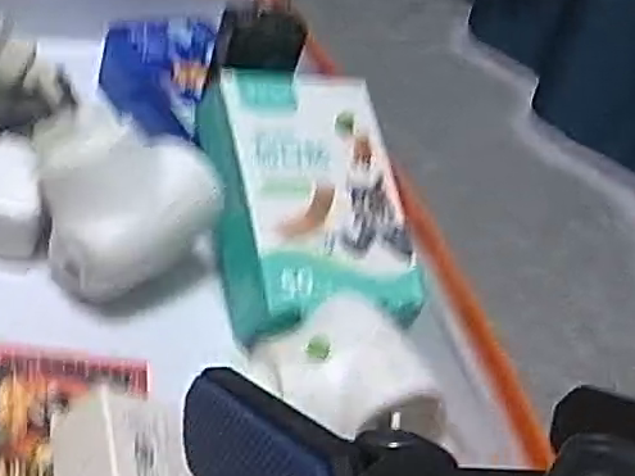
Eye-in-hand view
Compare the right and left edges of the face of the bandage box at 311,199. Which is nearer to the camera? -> Left.
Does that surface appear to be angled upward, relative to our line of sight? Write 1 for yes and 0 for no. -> 1
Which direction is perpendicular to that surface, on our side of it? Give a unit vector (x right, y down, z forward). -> x=0.45, y=-0.44, z=-0.78
